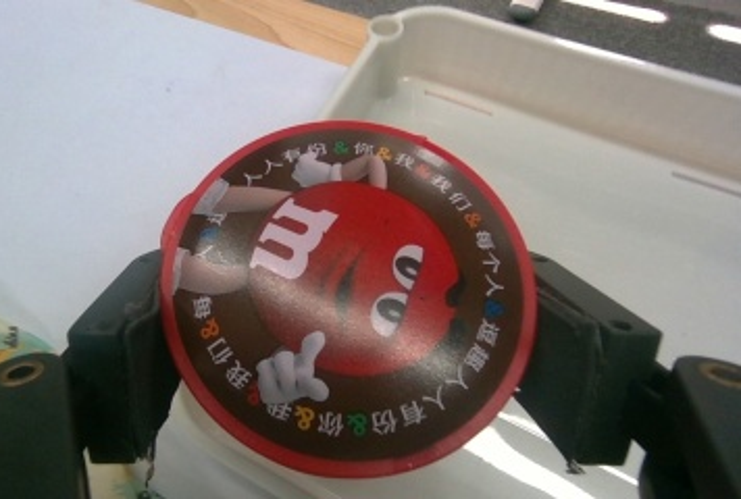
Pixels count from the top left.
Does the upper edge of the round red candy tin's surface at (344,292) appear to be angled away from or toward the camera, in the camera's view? Away
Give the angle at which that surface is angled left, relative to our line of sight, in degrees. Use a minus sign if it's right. -4
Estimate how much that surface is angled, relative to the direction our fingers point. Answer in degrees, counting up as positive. 37
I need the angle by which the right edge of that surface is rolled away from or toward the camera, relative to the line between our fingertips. 2 degrees toward
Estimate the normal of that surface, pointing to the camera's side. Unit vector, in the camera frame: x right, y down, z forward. (0.12, -0.33, -0.94)
